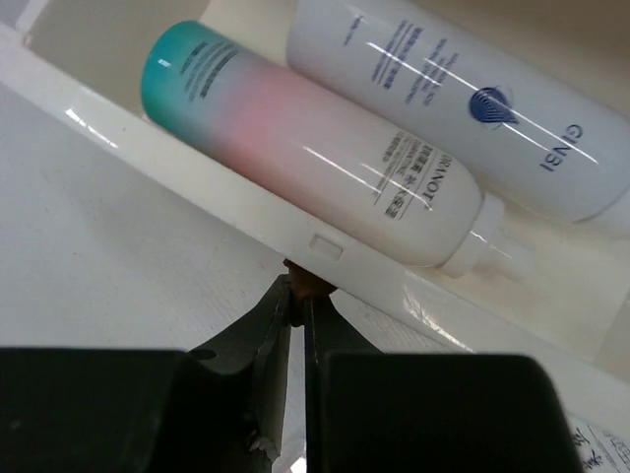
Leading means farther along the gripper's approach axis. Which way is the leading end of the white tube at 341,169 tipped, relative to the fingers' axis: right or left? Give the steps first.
Ends: left 150,56; right 523,278
Axis, right to left (right, down, forward): [-0.85, -0.52, 0.07]
Fingers: [0.01, -0.77, 0.64]
Result: left
